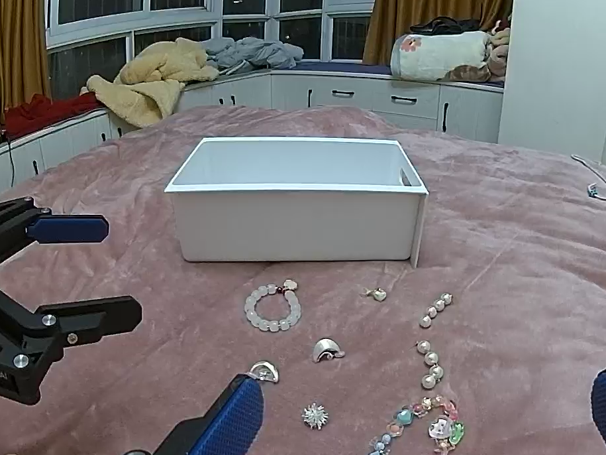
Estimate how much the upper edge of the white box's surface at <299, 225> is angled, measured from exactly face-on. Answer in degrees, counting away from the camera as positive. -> -35
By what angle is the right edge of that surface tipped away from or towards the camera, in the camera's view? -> 1° towards.
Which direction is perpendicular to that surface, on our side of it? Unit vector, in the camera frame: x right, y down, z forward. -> (-0.01, 0.58, -0.81)
